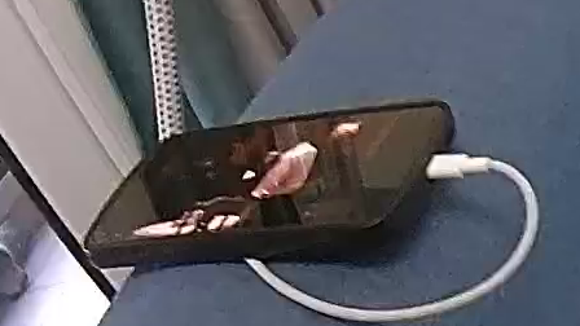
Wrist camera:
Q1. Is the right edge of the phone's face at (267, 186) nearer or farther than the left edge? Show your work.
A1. Normal (right, down, forward): x=-0.39, y=-0.79, z=-0.47
Result: Nearer.

